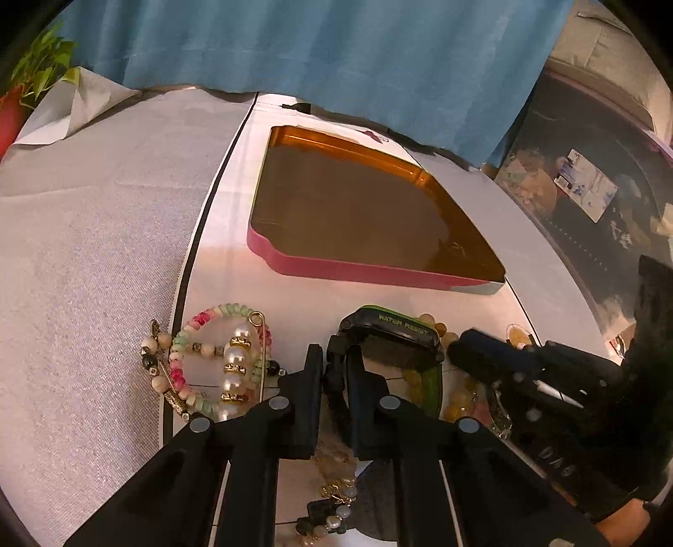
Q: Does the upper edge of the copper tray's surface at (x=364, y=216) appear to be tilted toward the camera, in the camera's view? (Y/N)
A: N
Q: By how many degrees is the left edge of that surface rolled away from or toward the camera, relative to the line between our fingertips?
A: toward by 17°
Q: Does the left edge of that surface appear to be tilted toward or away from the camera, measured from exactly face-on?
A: toward
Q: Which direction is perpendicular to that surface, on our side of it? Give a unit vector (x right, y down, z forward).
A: x=0.32, y=-0.66, z=-0.68
